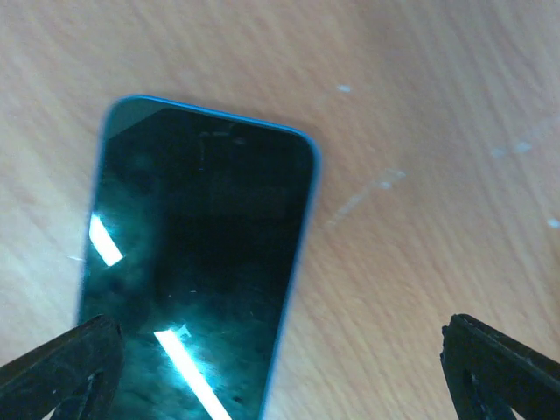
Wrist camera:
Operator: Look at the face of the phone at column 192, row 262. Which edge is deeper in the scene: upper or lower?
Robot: the lower edge
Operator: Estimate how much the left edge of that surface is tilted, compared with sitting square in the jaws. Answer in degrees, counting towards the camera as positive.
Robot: 6
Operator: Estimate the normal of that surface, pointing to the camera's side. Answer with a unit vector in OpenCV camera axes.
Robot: [0.10, 0.13, -0.99]
